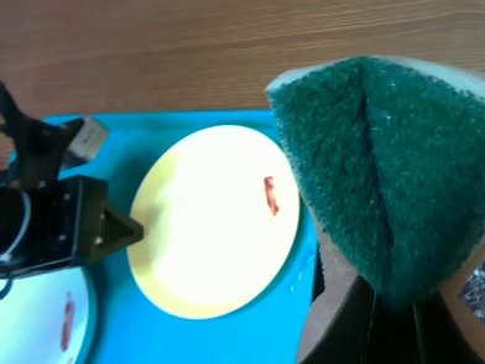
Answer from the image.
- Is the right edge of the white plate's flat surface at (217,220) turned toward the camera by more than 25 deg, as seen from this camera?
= yes
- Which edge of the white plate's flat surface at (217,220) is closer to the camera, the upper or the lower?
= lower
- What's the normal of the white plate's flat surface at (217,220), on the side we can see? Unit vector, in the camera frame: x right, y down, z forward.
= [-0.51, -0.22, -0.83]
